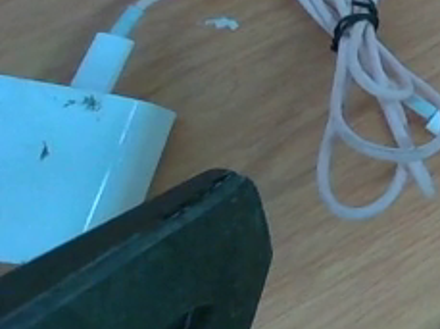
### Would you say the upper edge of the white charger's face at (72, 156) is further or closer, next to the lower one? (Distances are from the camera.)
Further.

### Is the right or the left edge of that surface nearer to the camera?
Right.

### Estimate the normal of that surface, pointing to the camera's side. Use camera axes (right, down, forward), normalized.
x=-0.23, y=-0.16, z=-0.96

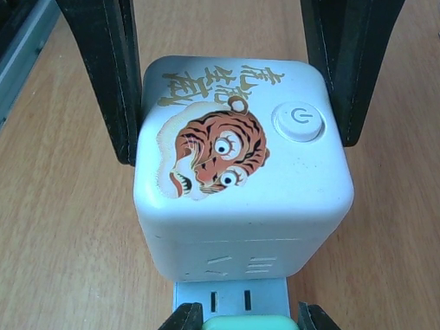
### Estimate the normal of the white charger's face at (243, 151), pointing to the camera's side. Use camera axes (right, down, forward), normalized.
x=0.04, y=-0.57, z=-0.82

